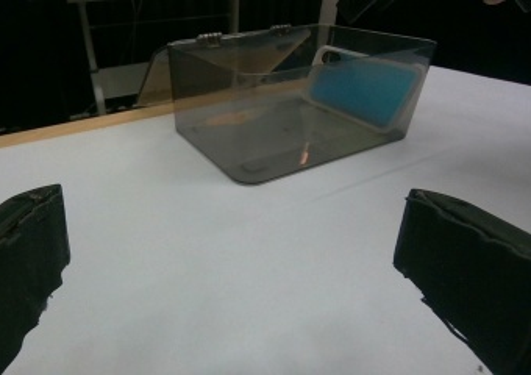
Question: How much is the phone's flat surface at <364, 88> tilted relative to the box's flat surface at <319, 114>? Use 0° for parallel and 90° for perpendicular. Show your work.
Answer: Normal (right, down, forward): (0.58, 0.49, -0.66)
Other normal: (0.56, 0.49, -0.66)
Result: 1 degree

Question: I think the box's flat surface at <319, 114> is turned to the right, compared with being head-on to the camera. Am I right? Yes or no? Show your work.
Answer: Normal (right, down, forward): (0.56, 0.49, -0.66)
Result: Yes

